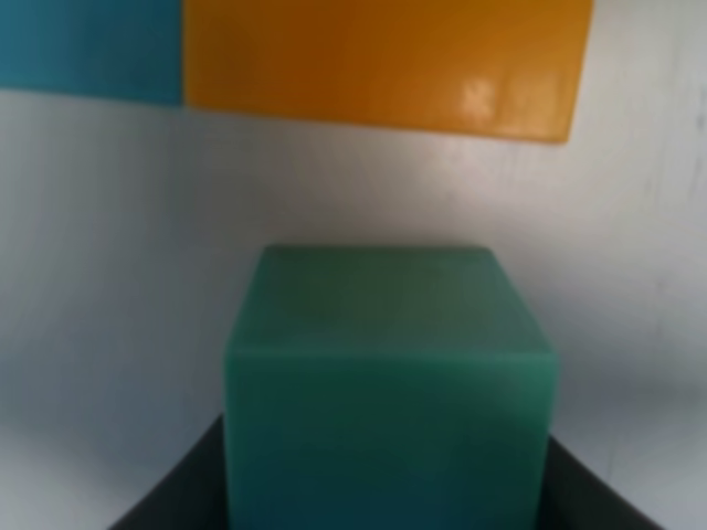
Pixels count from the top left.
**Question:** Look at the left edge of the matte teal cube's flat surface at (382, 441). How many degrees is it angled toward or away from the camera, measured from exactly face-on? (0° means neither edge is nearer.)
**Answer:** 5 degrees toward the camera.

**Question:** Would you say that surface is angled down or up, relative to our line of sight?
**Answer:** Down.

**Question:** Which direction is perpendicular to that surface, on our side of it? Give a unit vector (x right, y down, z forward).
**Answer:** [0.04, 0.32, -0.95]

